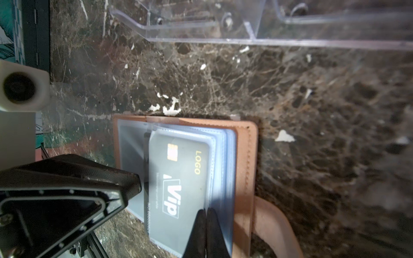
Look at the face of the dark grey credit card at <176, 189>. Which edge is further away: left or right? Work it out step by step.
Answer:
Normal (right, down, forward): x=-0.45, y=0.09, z=-0.89
Result: Left
